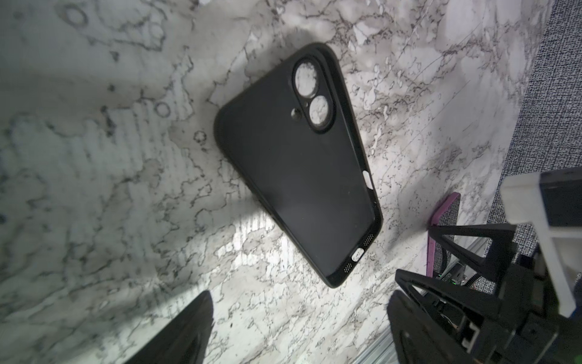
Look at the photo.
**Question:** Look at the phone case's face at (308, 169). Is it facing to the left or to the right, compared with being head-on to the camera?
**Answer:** Right

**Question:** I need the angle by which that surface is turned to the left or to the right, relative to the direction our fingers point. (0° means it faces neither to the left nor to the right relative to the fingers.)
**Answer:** 35° right

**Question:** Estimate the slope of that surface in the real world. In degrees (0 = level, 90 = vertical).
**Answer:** 0°

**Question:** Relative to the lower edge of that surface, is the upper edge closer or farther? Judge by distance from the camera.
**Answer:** Closer

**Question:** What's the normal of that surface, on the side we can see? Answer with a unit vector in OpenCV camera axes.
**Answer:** [0.55, 0.24, -0.80]

